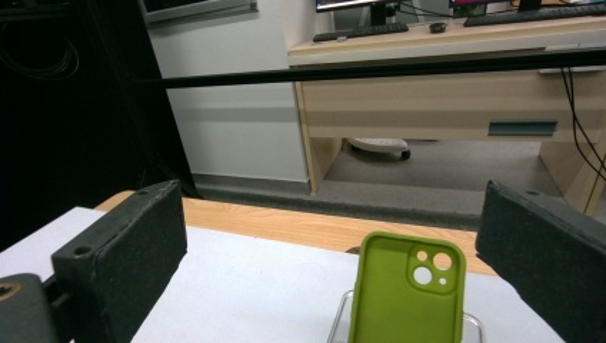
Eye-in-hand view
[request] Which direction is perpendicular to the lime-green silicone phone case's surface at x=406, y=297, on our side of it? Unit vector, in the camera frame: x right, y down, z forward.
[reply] [-0.31, -0.28, -0.91]
